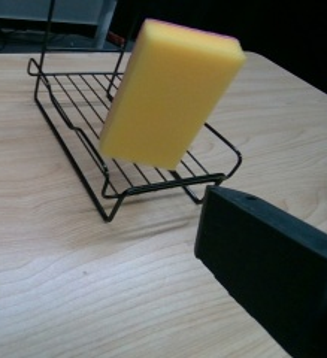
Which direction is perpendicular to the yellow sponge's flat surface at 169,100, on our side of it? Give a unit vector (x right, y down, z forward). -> [0.09, 0.67, -0.74]
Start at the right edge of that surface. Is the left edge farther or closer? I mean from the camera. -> Closer.
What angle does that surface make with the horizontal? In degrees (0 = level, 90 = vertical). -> 89°.
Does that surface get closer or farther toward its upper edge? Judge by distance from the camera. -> Closer.
